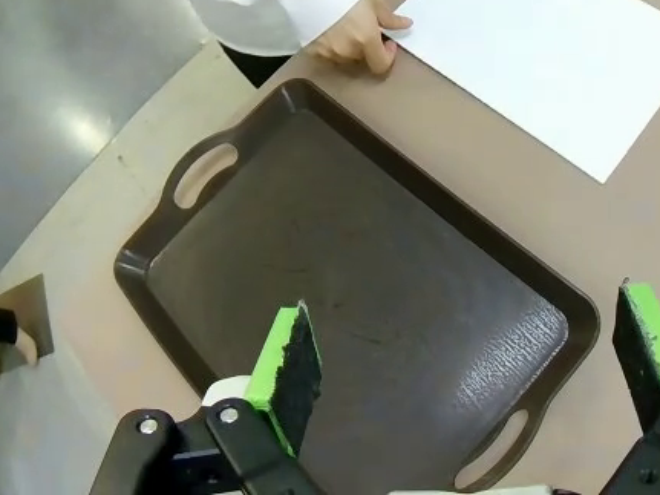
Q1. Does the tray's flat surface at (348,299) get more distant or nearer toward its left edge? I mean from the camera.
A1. More distant

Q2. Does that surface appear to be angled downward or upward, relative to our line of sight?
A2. Up

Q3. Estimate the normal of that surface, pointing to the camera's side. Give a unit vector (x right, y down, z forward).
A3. [-0.29, -0.27, -0.92]

